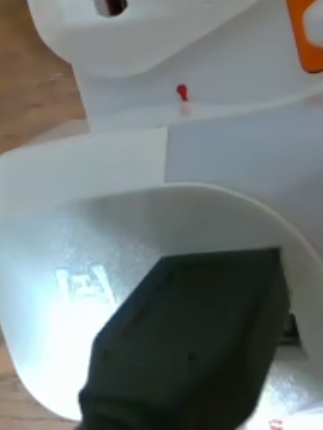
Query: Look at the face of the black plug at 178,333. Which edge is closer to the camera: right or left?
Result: The right edge.
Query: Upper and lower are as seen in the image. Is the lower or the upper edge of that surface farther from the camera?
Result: The upper edge.
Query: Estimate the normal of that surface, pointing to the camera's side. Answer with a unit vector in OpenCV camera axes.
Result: [-0.17, -0.94, -0.30]
